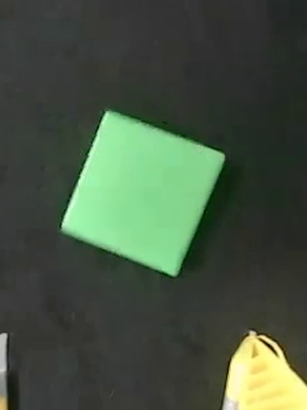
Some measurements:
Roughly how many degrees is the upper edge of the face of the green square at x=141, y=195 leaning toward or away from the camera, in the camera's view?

away by 2 deg

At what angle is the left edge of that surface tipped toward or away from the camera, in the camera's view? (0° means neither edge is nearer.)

away by 5 deg

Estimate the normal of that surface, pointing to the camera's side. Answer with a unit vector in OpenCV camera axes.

[-0.07, -0.02, -1.00]

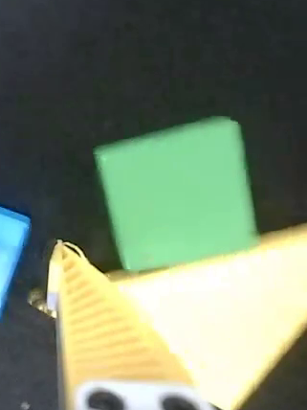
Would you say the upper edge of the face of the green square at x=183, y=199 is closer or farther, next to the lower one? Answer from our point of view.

closer

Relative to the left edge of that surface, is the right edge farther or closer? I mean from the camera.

farther

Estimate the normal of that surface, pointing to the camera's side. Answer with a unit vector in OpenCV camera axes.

[0.20, 0.30, -0.93]

